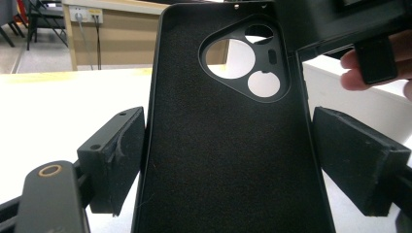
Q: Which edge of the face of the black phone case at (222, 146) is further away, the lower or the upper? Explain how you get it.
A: Normal (right, down, forward): [0.02, -0.40, -0.91]
Result: upper
